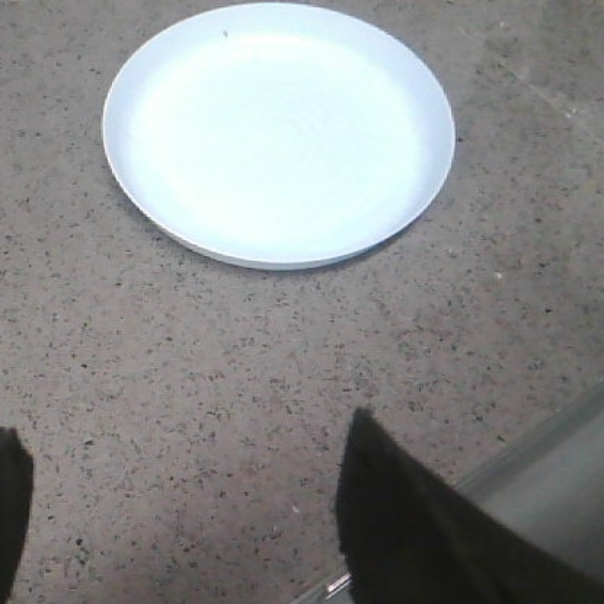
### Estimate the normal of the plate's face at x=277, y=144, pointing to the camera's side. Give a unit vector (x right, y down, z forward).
x=0.12, y=-0.51, z=-0.85

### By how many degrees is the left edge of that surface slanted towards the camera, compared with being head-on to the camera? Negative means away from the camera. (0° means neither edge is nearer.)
6

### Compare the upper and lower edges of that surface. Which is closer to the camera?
lower

